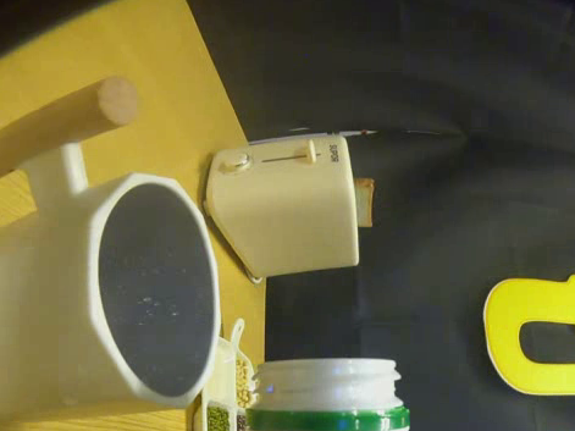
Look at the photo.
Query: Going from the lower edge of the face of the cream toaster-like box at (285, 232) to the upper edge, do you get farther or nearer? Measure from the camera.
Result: nearer
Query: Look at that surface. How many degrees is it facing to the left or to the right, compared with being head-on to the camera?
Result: 8° right
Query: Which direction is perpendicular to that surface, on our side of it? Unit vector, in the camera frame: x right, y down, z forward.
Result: (0.09, 0.76, -0.65)
